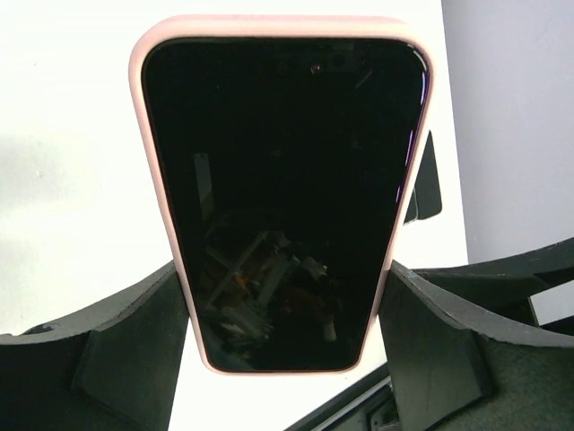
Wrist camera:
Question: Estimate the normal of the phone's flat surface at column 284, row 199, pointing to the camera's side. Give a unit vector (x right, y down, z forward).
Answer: x=0.03, y=0.58, z=-0.81

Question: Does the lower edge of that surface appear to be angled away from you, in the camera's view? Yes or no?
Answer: yes

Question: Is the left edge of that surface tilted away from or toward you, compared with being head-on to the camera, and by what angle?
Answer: 1° toward me

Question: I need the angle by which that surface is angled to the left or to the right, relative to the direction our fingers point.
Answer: 2° to the right

